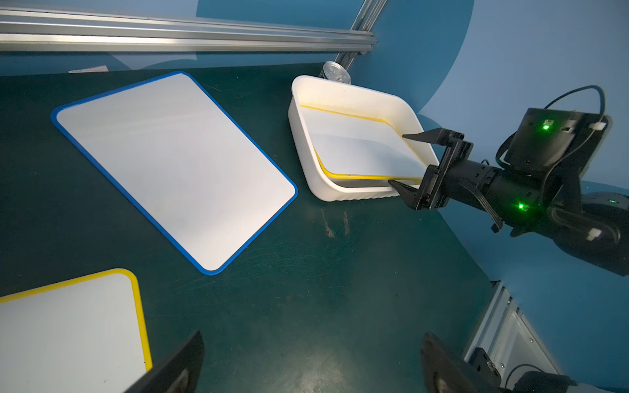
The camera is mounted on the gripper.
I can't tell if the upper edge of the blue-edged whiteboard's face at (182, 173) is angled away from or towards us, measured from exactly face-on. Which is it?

Away from us.

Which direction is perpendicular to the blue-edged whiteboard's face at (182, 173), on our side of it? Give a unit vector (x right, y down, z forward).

(0.42, -0.42, -0.80)

